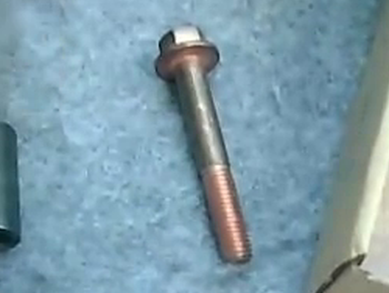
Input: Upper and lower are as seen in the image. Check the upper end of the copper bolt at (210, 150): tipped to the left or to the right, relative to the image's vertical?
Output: Left
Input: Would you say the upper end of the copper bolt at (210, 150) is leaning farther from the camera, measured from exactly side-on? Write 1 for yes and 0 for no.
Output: 1
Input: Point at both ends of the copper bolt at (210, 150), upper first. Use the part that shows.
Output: (178, 27) and (239, 264)
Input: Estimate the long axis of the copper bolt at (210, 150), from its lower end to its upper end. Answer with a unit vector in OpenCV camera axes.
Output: [-0.23, -0.89, 0.40]
